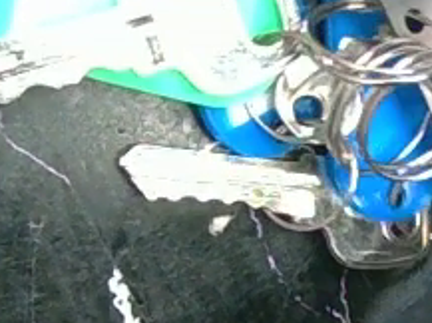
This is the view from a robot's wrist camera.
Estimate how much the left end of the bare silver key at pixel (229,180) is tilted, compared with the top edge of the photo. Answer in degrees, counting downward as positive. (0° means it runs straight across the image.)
-6
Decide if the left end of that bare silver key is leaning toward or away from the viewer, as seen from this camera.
toward
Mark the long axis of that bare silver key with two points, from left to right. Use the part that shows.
(119,168) and (332,191)
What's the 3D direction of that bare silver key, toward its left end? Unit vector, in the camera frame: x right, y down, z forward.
[-0.95, -0.12, -0.27]
